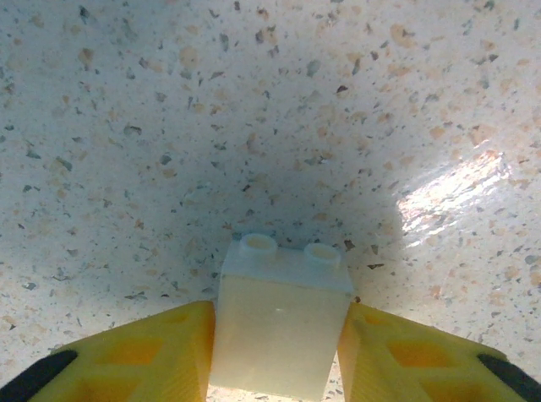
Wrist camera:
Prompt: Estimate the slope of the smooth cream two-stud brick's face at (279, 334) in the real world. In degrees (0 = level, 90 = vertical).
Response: 2 degrees.

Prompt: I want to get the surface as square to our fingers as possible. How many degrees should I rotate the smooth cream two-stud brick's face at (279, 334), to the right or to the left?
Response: Turn it 2 degrees to the right.

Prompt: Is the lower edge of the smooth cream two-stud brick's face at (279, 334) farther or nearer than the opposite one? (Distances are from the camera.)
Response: Farther.

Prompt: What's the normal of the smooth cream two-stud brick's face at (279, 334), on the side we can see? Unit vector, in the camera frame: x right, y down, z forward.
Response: x=-0.05, y=0.33, z=-0.94

